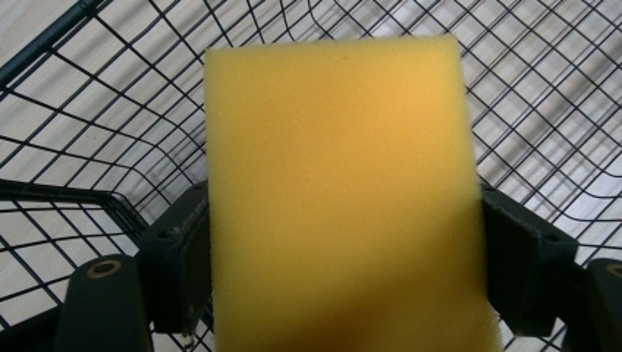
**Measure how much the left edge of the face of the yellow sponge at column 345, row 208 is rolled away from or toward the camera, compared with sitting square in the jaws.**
toward the camera by 2 deg

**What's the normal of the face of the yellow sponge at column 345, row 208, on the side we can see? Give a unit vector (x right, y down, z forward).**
(0.03, -0.08, -1.00)

